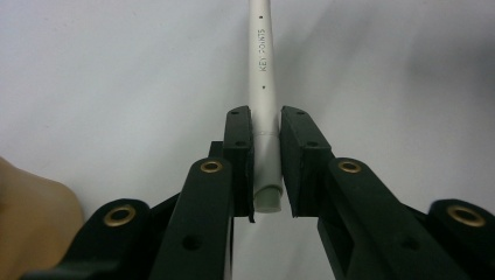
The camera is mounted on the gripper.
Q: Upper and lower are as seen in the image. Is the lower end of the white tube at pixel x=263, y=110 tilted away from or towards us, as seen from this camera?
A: towards us
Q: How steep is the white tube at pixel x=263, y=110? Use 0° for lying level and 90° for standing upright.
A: 4 deg
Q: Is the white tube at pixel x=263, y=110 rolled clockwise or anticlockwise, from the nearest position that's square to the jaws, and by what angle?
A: 3 deg anticlockwise
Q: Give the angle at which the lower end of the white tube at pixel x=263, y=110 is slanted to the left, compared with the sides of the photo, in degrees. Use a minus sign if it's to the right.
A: -4
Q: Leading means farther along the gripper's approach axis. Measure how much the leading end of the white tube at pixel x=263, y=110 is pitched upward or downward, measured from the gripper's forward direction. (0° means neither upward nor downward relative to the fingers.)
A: 49 deg upward
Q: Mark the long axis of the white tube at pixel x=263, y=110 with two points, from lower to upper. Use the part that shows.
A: x=270, y=211 and x=255, y=0
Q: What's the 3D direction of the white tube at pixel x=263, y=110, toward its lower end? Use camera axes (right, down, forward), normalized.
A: [0.04, 0.92, -0.40]
